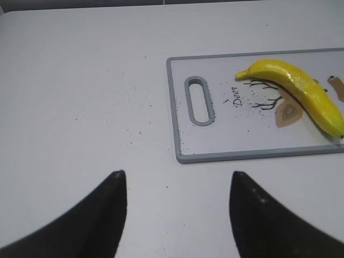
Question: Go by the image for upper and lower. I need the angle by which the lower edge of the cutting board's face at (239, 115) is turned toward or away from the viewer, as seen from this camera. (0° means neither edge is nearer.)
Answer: Toward by 40°

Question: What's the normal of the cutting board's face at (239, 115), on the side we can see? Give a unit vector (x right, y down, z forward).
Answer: (-0.01, -0.59, -0.80)

